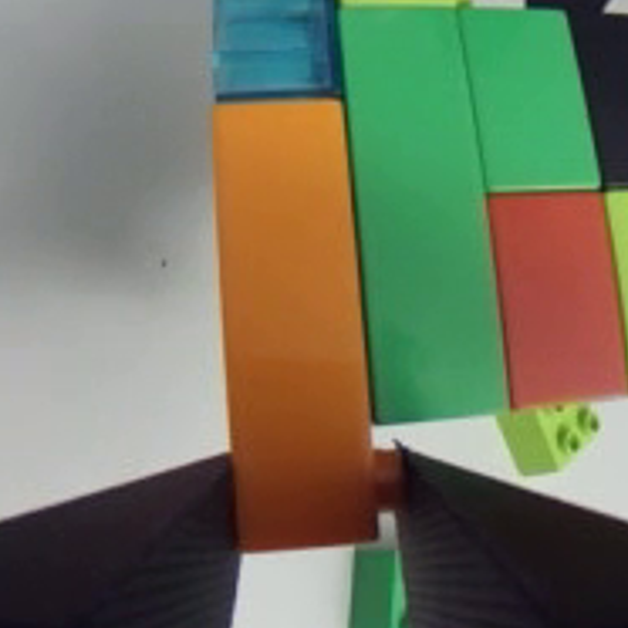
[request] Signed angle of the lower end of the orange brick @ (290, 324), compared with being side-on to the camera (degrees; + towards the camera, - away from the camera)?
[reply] 8
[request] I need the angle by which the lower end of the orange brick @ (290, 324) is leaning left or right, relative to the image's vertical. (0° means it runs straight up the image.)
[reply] Right by 3°
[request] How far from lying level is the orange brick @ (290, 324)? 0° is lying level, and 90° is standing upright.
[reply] 6°
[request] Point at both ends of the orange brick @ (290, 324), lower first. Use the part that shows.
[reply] (302, 547) and (280, 99)
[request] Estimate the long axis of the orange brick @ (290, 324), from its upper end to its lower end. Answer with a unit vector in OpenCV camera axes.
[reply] (0.05, 0.99, -0.14)
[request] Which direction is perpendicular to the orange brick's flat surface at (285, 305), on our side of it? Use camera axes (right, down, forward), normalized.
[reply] (0.01, -0.14, -0.99)
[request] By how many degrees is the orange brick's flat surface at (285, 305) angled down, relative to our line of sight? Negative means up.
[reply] -9
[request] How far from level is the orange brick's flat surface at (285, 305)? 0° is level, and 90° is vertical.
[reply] 36°
